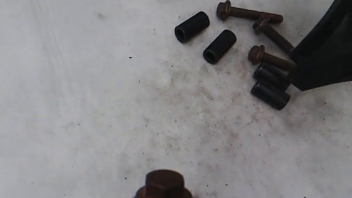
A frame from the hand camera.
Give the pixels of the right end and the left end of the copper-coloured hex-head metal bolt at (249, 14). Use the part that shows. (283, 17) and (216, 11)
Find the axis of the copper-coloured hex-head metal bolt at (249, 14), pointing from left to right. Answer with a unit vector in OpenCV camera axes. (0.97, 0.04, 0.26)
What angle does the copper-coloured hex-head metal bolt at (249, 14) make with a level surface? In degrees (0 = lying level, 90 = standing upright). 3 deg.
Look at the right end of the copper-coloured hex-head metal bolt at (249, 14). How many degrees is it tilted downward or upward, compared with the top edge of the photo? Downward by 5 deg.
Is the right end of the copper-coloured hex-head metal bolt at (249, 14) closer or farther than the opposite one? Farther.
